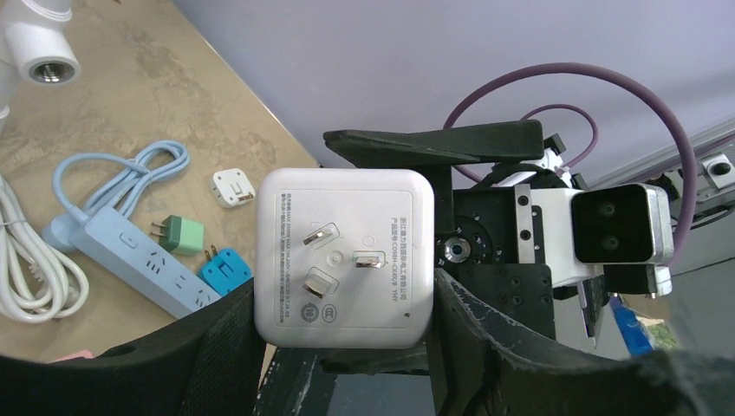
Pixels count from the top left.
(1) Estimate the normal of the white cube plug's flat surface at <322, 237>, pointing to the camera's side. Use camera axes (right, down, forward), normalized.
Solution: [-0.02, -0.11, -0.99]
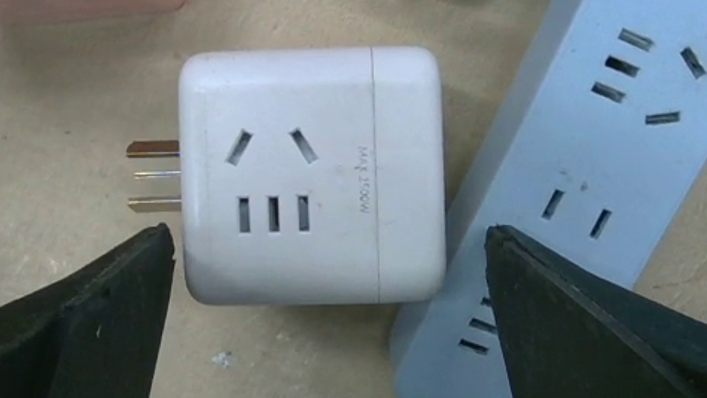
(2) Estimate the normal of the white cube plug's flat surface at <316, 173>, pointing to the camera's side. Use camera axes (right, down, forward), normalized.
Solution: [0.00, 0.10, -1.00]
